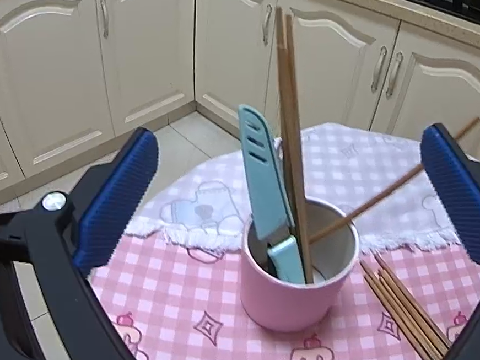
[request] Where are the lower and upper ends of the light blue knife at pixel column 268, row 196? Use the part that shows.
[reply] column 291, row 286 and column 248, row 103
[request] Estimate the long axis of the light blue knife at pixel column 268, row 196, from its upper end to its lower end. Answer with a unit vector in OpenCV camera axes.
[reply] [0.21, 0.92, 0.32]
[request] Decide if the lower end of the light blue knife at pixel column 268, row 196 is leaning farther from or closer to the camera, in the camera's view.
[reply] Farther
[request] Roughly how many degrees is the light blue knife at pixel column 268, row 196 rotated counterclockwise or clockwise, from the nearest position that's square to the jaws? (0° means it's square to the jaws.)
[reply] CCW by 12 degrees
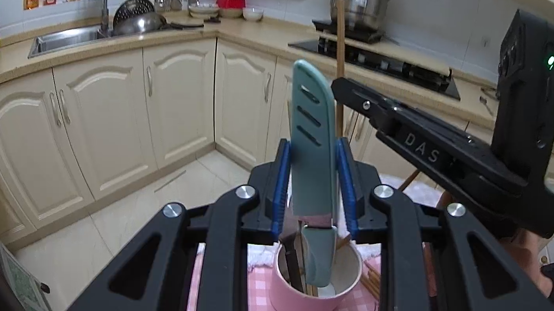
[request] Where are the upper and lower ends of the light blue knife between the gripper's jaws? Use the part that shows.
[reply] column 308, row 59 and column 321, row 286
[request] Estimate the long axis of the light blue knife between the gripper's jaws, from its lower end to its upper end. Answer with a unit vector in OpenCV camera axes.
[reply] [-0.08, -0.95, -0.30]
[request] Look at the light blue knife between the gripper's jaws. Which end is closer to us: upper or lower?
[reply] Upper
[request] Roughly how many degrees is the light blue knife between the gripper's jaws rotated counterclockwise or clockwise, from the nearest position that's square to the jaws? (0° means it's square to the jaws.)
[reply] CCW by 4 degrees
